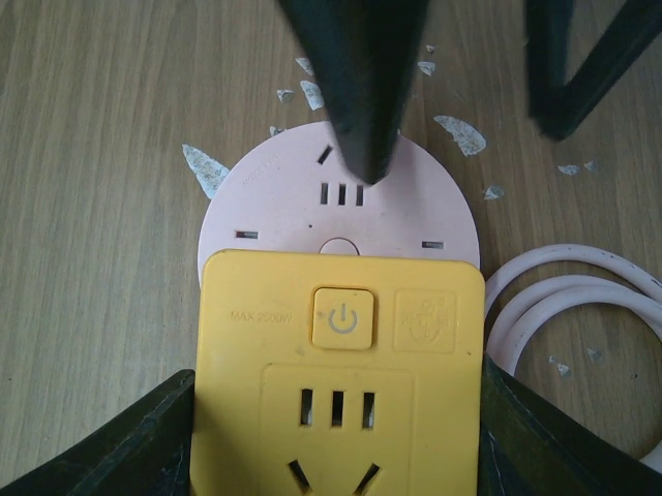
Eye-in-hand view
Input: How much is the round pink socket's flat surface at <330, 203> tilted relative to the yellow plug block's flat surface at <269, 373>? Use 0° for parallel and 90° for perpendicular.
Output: 6 degrees
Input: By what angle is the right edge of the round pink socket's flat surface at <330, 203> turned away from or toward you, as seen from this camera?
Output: away by 2 degrees
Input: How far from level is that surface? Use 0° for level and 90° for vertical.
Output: 4 degrees
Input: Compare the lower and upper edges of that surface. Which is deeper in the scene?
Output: upper
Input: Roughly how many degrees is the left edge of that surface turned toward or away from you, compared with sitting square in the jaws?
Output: toward by 2 degrees
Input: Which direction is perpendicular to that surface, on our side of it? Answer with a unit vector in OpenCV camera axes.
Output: x=0.03, y=-0.17, z=-0.99
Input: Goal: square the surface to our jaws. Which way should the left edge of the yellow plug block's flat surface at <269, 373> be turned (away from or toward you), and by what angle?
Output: 0 degrees
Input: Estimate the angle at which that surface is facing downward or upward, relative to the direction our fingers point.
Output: up by 30 degrees
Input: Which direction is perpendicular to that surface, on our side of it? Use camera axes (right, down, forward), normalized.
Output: x=-0.01, y=-0.08, z=-1.00
